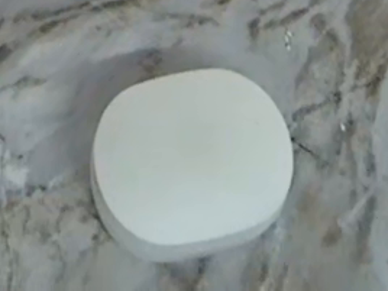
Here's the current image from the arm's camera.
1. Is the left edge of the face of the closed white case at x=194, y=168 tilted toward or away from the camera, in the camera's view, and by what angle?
toward by 9 degrees
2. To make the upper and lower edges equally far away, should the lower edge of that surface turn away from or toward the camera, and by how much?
turn it away from the camera by 16 degrees
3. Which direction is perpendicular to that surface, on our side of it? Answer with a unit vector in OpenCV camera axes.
x=0.15, y=-0.29, z=-0.95
